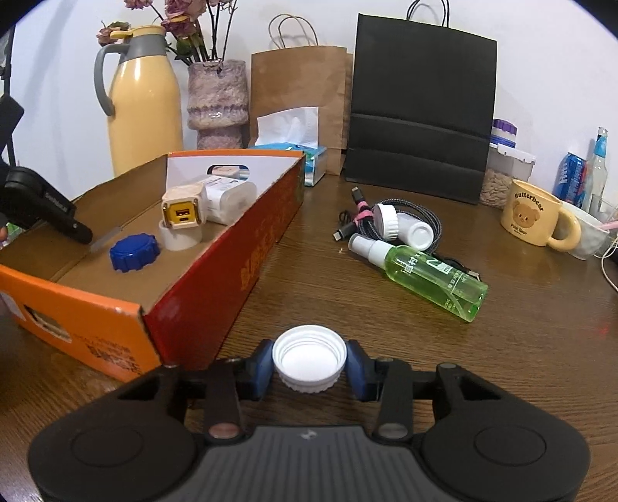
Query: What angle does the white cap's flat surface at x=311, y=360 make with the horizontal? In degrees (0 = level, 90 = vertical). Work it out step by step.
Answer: Normal (right, down, forward): [-0.02, -0.82, -0.57]
Up: [0.04, -0.87, -0.50]
Result: 6 degrees.
